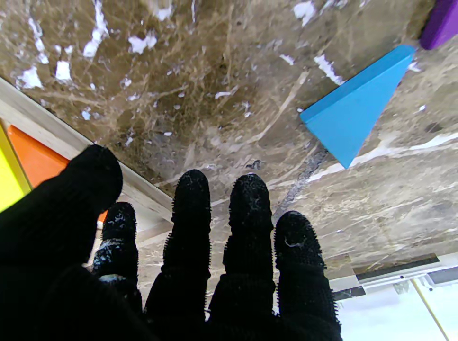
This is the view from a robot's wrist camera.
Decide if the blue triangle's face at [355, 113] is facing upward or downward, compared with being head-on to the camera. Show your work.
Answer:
Normal (right, down, forward): x=0.15, y=0.72, z=-0.68
Result: down
